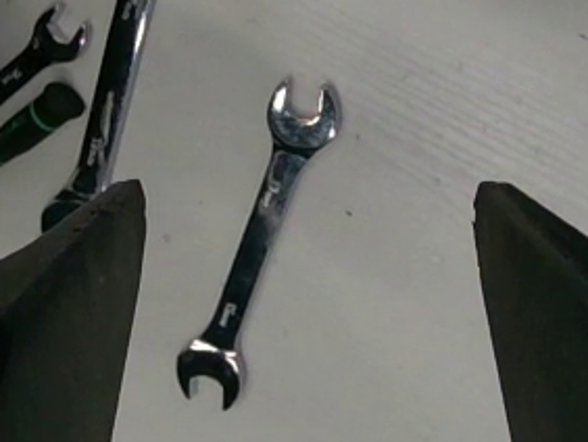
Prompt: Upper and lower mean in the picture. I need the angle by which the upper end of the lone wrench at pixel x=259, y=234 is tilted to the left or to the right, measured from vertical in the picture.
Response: 20 degrees to the right

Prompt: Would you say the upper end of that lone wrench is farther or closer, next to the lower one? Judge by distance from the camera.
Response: closer

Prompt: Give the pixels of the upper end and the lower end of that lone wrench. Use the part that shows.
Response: x=317, y=79 and x=198, y=400

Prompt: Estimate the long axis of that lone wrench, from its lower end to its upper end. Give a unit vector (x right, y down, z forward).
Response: x=0.32, y=-0.83, z=-0.45

